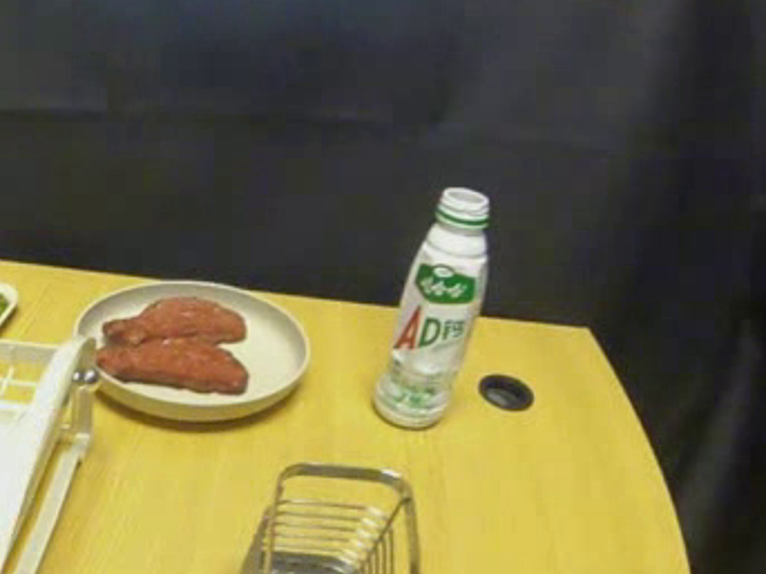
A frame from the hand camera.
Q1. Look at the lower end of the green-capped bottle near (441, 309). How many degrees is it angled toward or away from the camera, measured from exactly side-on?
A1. 23 degrees away from the camera

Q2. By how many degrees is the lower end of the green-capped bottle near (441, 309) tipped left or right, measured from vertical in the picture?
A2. 15 degrees left

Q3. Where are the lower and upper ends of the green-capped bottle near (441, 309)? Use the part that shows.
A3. (402, 427) and (467, 189)

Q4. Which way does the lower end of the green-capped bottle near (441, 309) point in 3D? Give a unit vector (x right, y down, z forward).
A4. [-0.20, 0.91, 0.36]

